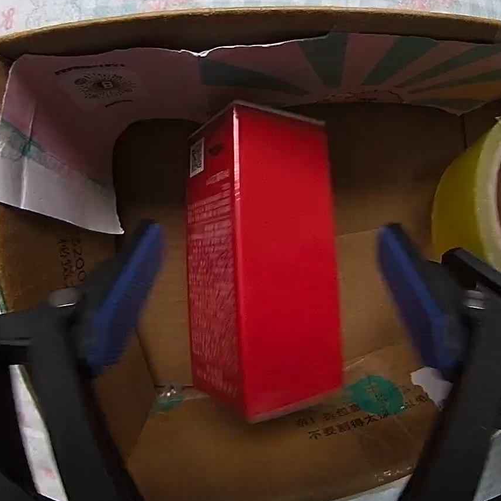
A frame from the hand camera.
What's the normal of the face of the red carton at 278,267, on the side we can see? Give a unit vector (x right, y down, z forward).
x=0.24, y=0.02, z=-0.97
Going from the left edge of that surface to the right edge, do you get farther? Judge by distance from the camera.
yes
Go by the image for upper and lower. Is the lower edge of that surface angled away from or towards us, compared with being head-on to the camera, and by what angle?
4 deg away from us
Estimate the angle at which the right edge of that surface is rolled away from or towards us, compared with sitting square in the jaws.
16 deg away from us
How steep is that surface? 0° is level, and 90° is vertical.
14 deg
